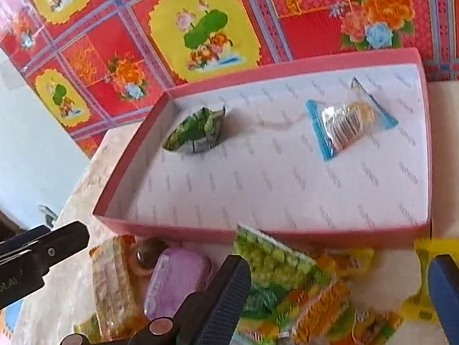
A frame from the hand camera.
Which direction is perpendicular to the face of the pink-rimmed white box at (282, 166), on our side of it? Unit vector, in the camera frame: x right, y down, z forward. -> [-0.47, -0.60, -0.65]
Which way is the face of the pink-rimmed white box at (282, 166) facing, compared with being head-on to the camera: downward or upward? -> Upward
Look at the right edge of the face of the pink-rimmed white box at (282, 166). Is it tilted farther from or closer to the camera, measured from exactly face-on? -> Closer to the camera
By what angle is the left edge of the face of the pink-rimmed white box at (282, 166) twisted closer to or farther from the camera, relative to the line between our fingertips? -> 13 degrees farther from the camera
